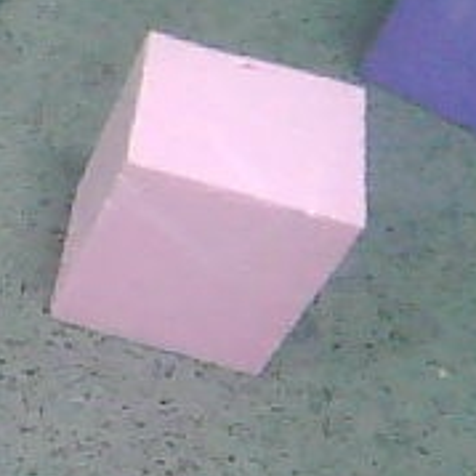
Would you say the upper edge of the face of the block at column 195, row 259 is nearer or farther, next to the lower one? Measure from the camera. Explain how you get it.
Normal (right, down, forward): x=-0.05, y=0.64, z=-0.77
Result: Nearer
